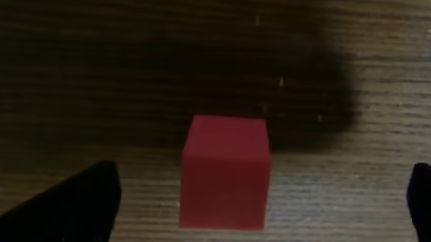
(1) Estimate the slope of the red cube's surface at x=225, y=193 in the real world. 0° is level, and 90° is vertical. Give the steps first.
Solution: Normal (right, down, forward): x=-0.09, y=0.32, z=-0.94
Up: x=-0.08, y=0.40, z=-0.91
Result: 5 deg
